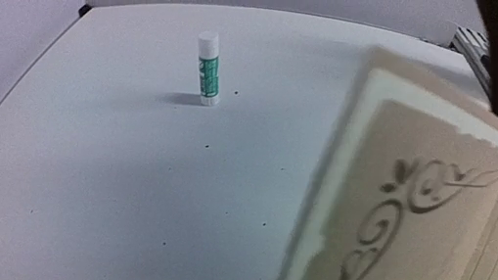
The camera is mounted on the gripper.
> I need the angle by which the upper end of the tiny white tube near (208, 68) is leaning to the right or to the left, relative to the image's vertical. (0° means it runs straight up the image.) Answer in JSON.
{"direction": "left", "degrees": 1}
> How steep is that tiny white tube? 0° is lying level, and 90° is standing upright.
89 degrees
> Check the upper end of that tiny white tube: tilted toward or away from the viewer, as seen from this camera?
toward
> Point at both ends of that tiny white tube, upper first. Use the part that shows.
(208, 31) and (209, 105)
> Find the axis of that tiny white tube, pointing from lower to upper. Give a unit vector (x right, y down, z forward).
(0.04, -0.73, -0.68)
